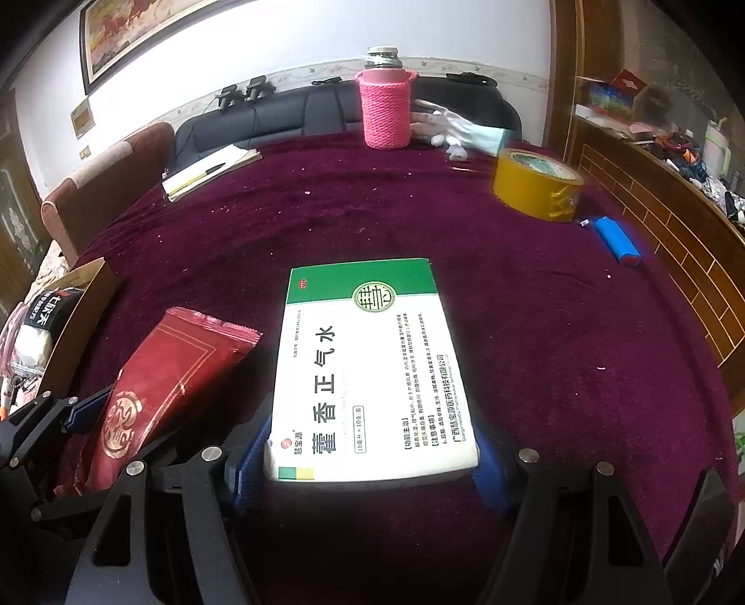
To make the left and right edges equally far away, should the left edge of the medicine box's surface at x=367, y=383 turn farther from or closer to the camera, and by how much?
turn it closer to the camera by 3°

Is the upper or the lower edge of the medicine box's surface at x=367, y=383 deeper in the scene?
upper

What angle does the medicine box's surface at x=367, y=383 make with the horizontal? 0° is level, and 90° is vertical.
2°

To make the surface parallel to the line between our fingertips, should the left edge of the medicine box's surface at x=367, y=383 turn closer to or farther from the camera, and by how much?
turn it closer to the camera by 2°

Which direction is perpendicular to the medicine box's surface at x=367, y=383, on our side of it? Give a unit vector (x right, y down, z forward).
[-0.03, -0.66, -0.75]

